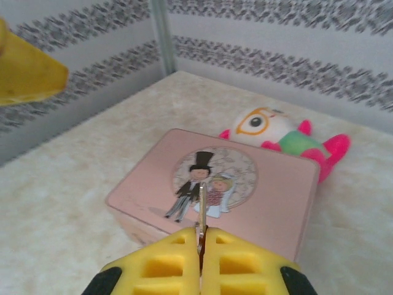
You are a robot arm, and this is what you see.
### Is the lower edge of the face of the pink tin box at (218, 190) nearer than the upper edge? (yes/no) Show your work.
Normal (right, down, forward): x=-0.12, y=-0.75, z=-0.65
Result: yes

